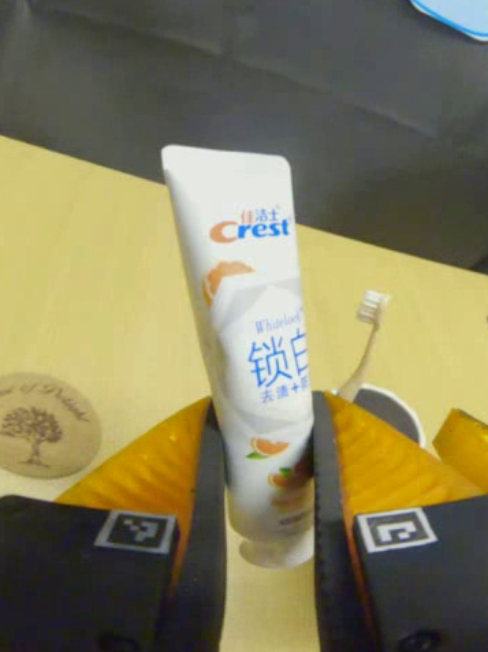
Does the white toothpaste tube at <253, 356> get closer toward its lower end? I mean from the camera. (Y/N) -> N
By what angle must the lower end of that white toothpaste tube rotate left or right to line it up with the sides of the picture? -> Turn it left by 7 degrees.
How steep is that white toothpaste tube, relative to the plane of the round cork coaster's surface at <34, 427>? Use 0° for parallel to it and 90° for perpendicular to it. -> 48 degrees.
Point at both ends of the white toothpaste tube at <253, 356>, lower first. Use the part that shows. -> <282, 566> and <229, 140>
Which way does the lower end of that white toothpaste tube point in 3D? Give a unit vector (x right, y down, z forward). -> x=0.10, y=0.95, z=0.30
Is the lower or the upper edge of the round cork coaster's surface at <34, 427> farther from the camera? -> The upper edge.
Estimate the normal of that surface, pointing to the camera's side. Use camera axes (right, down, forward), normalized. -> x=0.37, y=-0.61, z=-0.71
